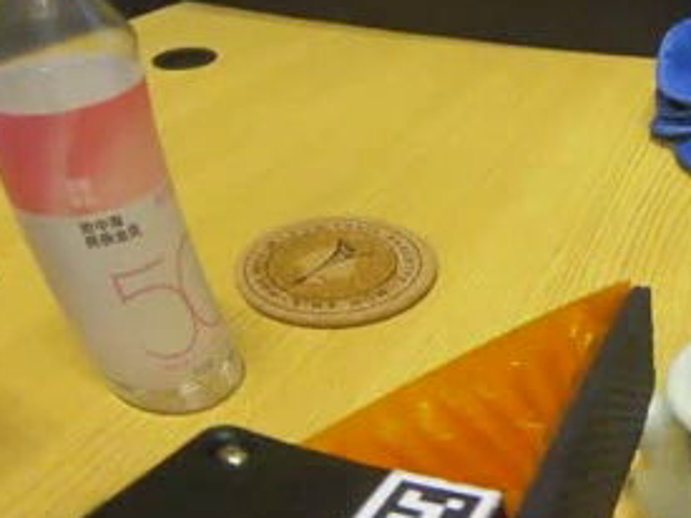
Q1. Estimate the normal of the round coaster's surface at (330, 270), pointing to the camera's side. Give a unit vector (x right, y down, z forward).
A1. x=-0.16, y=-0.82, z=-0.56

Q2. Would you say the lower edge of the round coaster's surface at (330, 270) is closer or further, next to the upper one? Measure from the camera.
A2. closer

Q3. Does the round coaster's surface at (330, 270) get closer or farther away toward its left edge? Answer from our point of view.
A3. farther away

